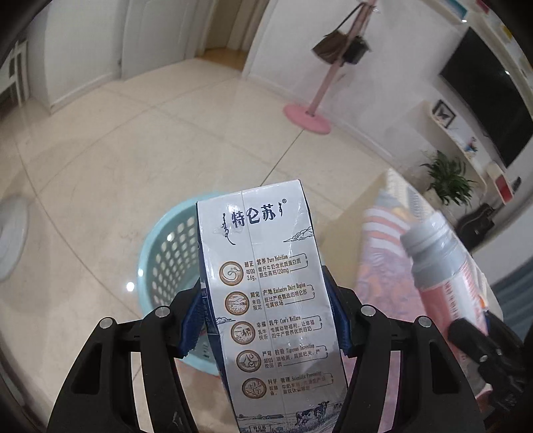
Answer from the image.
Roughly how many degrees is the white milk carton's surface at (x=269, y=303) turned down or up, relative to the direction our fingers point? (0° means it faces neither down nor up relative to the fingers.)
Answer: 33 degrees up
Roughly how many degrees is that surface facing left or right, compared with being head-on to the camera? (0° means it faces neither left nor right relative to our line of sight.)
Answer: 3 degrees left
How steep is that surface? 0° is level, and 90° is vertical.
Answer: 27 degrees
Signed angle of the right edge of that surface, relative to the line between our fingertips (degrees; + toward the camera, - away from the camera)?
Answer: 4
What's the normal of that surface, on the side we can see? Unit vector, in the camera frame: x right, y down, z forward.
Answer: (-0.06, -0.32, -0.94)
